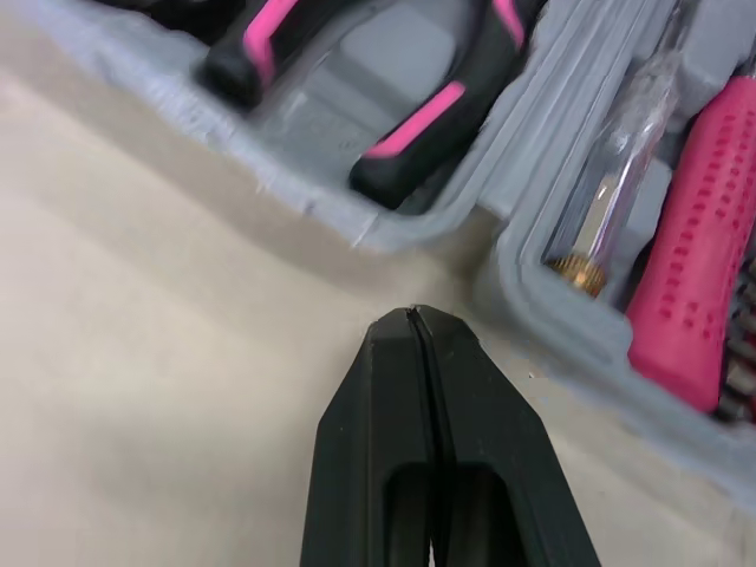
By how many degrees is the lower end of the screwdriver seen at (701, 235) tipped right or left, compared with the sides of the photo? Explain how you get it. Ends: lower (663, 400); upper (745, 46)
Result: 13 degrees left
